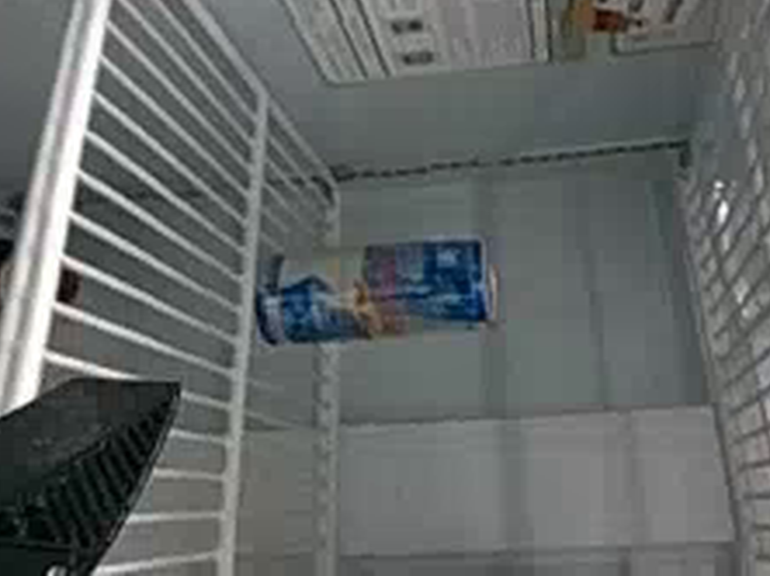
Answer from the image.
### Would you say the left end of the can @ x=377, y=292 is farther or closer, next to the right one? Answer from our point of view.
Farther

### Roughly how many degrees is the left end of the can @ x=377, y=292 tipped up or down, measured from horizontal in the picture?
Down by 5 degrees

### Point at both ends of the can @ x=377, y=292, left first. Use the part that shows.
x=257, y=302 and x=494, y=282

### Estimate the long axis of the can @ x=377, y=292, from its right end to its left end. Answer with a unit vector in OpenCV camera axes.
x=-0.98, y=0.08, z=0.20

